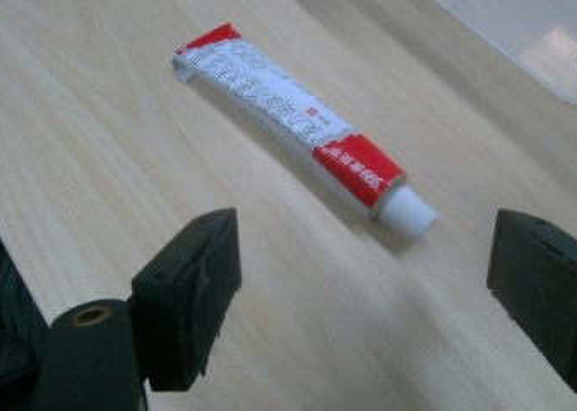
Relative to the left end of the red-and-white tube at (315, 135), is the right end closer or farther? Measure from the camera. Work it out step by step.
Ends: right (426, 230); left (191, 30)
Axis, left to right (right, down, forward): x=0.67, y=0.65, z=-0.38
Result: Closer.
